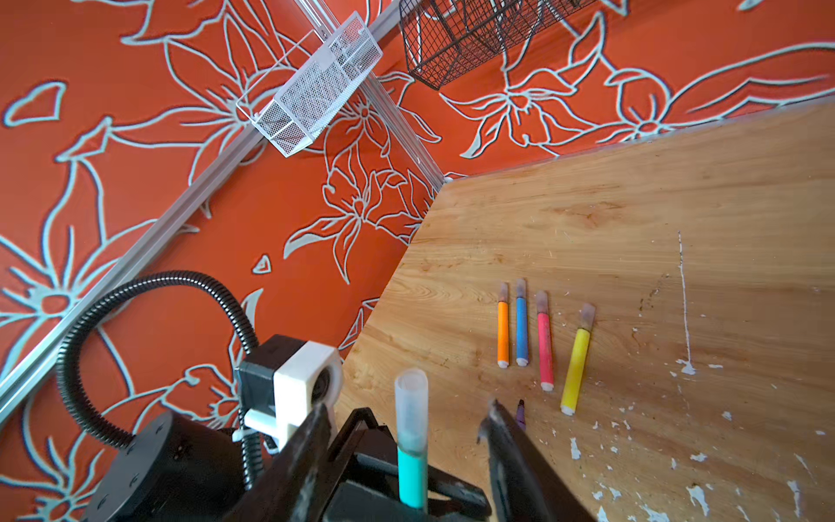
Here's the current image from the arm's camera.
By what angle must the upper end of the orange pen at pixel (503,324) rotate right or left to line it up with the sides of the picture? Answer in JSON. {"turn": "left", "degrees": 1}
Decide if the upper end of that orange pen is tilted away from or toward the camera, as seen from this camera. away
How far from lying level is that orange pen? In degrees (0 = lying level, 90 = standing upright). 2 degrees
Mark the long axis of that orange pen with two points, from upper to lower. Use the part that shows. (504,282) and (502,367)
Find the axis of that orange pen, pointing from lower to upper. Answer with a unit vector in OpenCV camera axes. (0.21, -0.74, 0.64)
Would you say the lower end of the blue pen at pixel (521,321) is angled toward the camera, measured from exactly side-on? yep
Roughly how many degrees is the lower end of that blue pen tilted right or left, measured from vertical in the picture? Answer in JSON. {"direction": "right", "degrees": 1}
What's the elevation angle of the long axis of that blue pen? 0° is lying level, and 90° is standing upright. 2 degrees
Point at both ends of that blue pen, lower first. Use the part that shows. (522,366) and (521,278)
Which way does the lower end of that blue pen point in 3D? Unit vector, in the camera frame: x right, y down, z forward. (-0.21, 0.75, -0.63)
